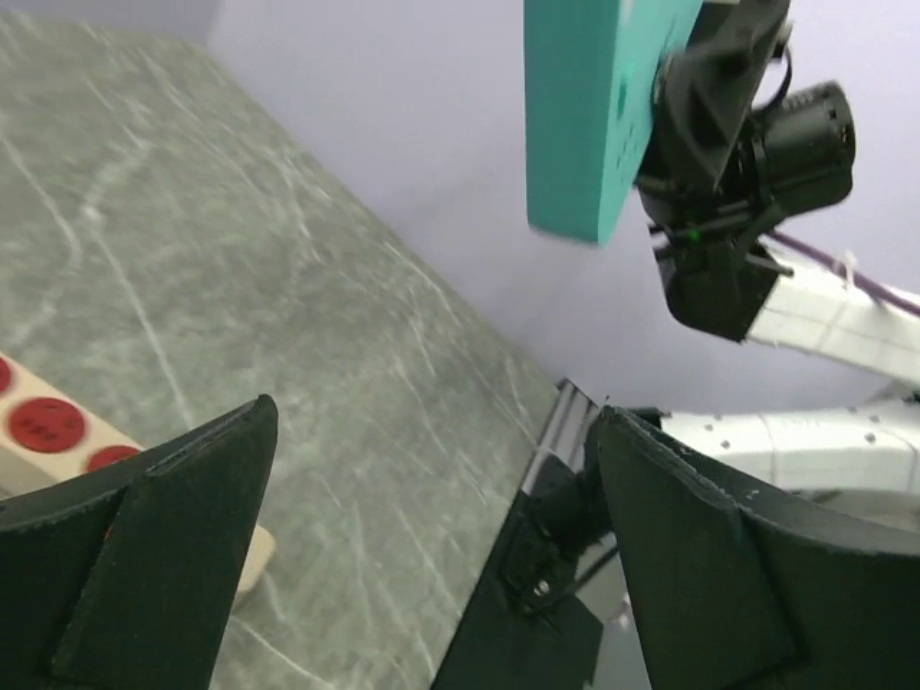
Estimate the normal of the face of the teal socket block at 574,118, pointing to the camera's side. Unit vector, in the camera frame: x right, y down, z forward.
[-0.47, 0.69, -0.56]

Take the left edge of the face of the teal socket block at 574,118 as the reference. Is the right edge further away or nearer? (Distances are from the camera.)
Nearer.

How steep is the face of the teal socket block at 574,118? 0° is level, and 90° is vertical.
63 degrees.

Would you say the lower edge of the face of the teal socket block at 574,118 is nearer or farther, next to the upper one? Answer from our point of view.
Farther.

